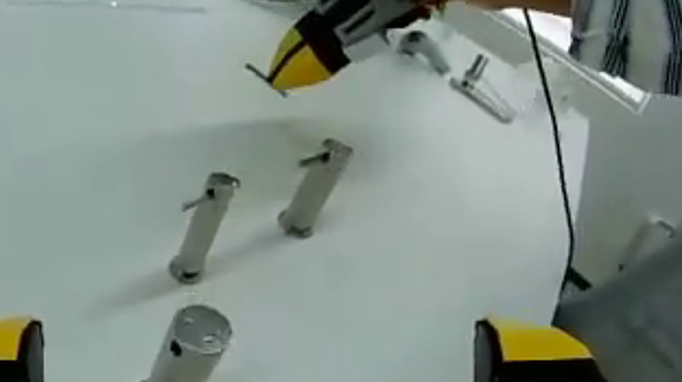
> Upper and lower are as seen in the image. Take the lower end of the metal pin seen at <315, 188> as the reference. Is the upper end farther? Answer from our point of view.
No.
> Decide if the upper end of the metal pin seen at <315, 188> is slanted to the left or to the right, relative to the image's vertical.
Right.
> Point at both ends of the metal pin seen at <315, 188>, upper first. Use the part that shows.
<339, 141> and <290, 235>
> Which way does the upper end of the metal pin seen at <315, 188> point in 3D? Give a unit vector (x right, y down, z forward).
[0.42, -0.75, -0.50]
